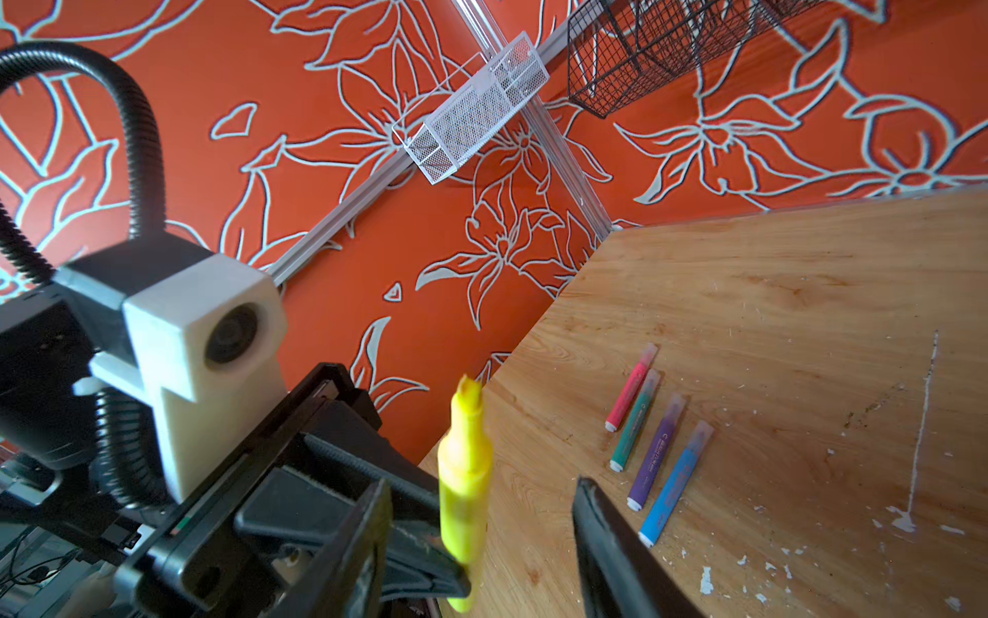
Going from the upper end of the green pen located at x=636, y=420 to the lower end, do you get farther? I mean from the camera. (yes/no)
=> no
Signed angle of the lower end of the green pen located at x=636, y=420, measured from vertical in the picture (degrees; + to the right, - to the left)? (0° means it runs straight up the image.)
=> -23
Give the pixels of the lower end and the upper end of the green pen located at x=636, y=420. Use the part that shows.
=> x=614, y=470 and x=656, y=370
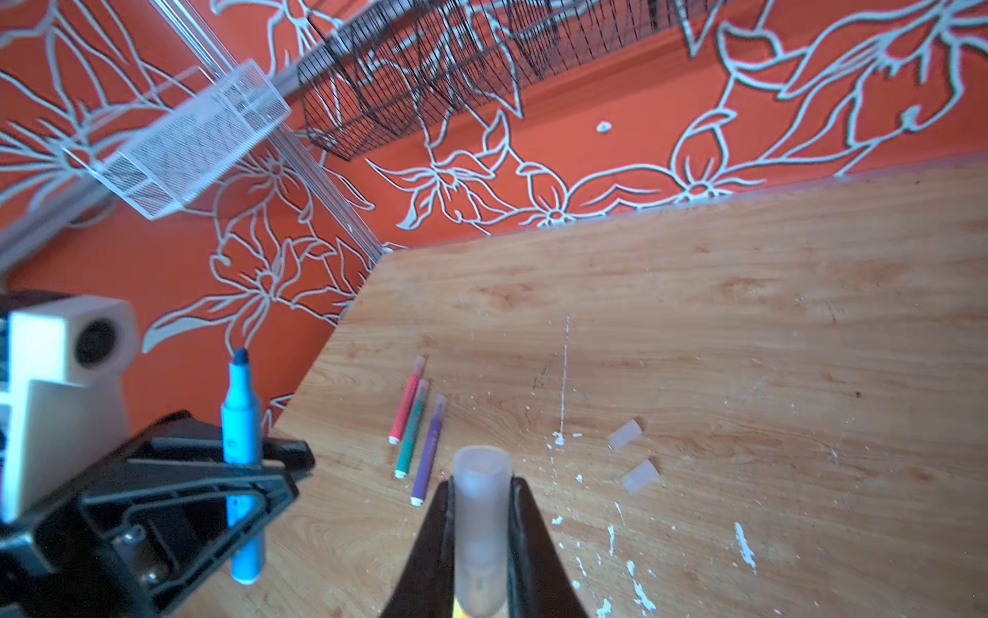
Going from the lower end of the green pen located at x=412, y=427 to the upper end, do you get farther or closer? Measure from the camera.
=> farther
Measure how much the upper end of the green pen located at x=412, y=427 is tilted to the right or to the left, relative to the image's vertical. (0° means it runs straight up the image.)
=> right by 14°
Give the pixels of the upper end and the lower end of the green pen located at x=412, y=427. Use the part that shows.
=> x=424, y=379 and x=399, y=479
